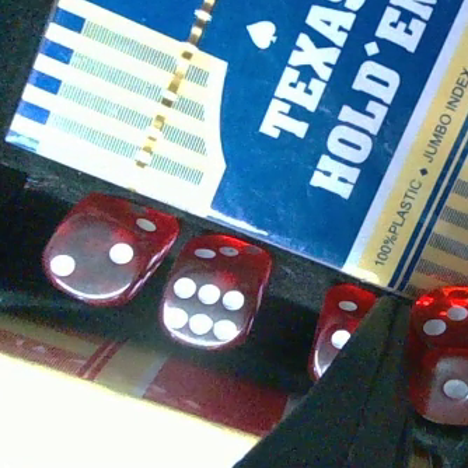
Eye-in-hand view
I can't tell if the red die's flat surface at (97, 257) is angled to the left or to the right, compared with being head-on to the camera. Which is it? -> Left
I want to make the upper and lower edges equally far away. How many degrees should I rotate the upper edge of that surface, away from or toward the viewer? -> Turn it 20 degrees away from the viewer
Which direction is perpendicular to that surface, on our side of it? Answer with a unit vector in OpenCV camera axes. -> (-0.24, 0.28, -0.93)
